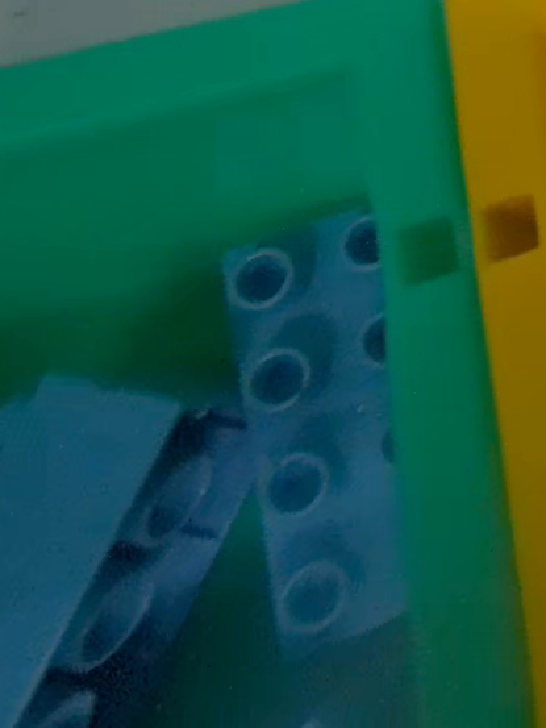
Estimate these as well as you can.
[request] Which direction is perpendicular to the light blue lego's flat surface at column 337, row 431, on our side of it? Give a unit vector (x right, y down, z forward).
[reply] (-0.50, -0.02, -0.86)
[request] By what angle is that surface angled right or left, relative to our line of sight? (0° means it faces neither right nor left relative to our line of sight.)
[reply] left by 28°
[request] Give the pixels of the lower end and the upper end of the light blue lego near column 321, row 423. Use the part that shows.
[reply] column 344, row 641 and column 300, row 221
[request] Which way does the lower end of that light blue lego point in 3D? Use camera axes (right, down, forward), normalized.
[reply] (0.17, 0.98, -0.13)
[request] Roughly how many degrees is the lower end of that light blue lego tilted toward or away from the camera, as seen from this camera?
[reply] toward by 5°
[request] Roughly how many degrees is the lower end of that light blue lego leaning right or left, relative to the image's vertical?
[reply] right by 6°
